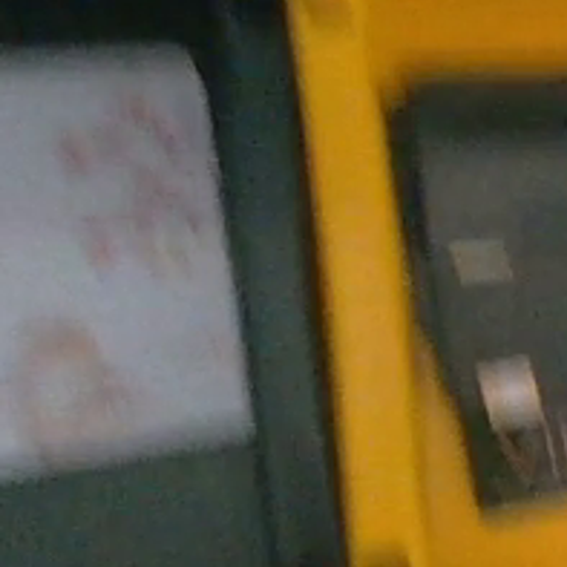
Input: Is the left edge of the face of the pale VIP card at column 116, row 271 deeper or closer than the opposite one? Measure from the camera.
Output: deeper
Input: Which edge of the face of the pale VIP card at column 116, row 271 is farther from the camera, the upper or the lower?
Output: upper
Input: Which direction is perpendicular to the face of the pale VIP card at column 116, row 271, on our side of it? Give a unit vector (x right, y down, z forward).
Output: x=-0.09, y=-0.16, z=-0.98
